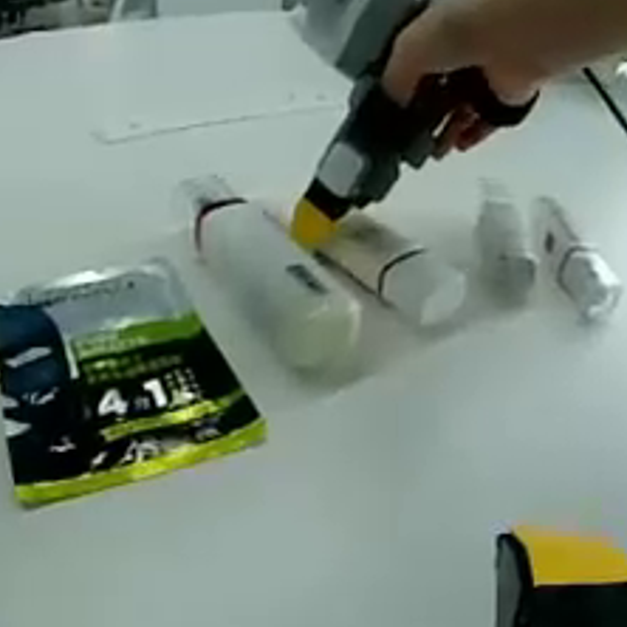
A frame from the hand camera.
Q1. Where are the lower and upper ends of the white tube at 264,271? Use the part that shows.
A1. 340,363 and 187,179

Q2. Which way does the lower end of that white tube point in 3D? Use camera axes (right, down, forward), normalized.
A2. (0.52, 0.61, -0.60)

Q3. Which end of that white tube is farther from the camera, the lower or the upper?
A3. Upper

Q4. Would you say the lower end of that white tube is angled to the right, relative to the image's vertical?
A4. Yes

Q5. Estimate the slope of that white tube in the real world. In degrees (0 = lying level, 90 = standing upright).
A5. 3 degrees

